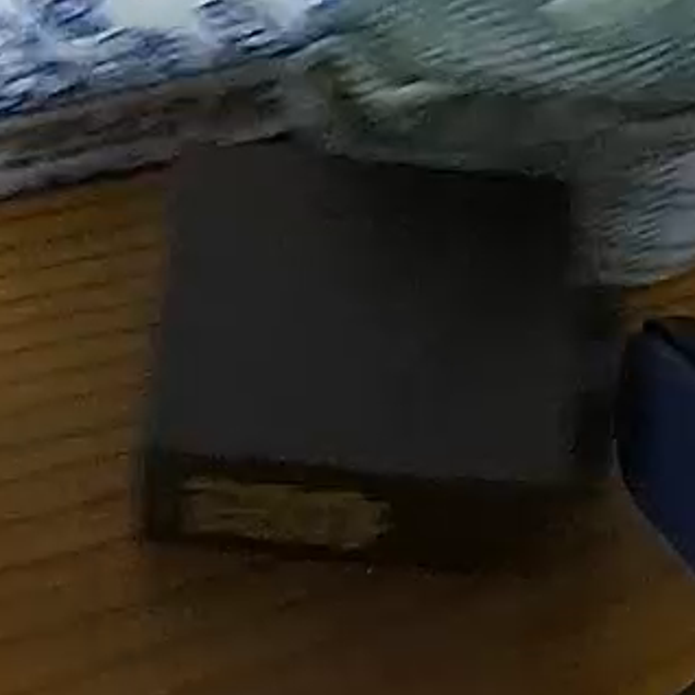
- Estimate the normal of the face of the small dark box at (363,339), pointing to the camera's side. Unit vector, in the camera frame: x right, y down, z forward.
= x=0.10, y=-0.36, z=-0.93
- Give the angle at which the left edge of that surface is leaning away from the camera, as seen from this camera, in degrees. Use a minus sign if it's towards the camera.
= -7
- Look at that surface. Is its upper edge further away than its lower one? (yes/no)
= yes
